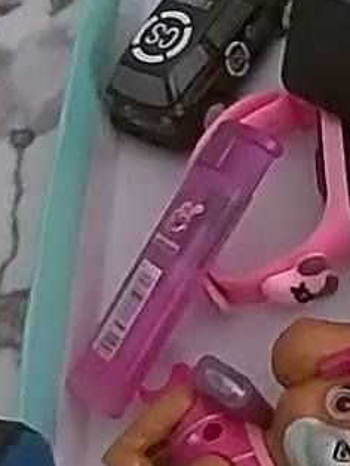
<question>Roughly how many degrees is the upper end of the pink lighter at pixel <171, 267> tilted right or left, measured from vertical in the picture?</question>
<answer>right by 29°</answer>
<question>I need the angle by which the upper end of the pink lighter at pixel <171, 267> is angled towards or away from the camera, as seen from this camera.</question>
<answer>0°</answer>
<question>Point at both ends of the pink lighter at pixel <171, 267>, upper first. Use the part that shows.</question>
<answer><252, 126> and <93, 409></answer>
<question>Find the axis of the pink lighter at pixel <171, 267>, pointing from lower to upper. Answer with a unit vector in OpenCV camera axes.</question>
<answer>[0.50, -0.86, 0.04]</answer>
